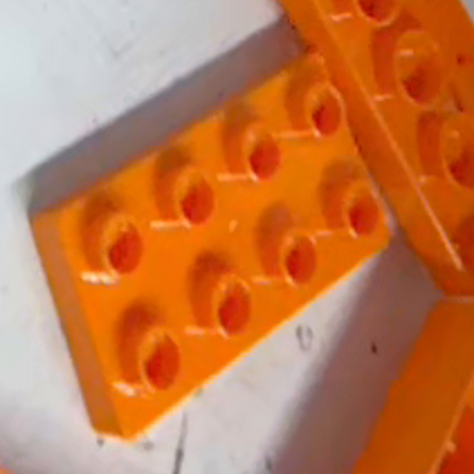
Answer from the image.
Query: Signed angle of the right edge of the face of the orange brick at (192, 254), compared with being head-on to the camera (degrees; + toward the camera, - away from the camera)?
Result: -32
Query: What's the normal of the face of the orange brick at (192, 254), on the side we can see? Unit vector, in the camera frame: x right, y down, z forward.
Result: (0.56, -0.06, -0.83)
